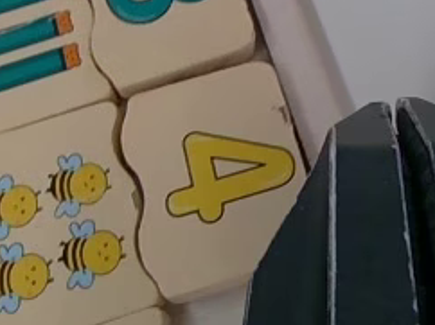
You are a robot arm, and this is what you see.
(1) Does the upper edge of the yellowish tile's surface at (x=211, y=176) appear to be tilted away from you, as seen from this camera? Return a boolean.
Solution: true
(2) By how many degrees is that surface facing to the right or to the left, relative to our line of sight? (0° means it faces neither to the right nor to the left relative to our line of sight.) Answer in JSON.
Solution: {"direction": "left", "degrees": 10}
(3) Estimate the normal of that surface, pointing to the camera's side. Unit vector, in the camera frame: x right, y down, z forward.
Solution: [-0.15, -0.32, -0.94]
